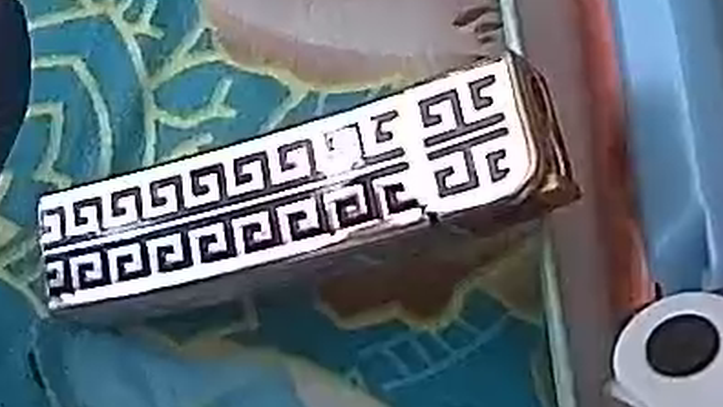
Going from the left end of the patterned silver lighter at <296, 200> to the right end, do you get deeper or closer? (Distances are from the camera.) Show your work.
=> Ends: right <555, 112>; left <34, 269>
Axis, left to right (right, down, forward): [0.88, -0.29, -0.37]
Result: Closer
